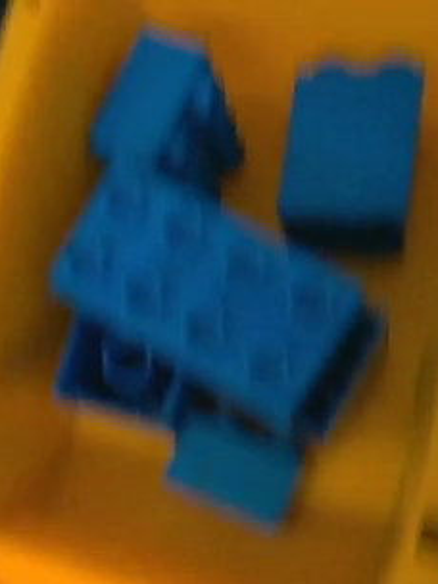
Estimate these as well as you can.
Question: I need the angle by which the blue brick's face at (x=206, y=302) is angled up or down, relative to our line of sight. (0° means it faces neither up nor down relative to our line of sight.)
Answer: Up by 14 degrees

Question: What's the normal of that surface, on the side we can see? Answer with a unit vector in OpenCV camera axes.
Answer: x=0.07, y=-0.25, z=-0.97

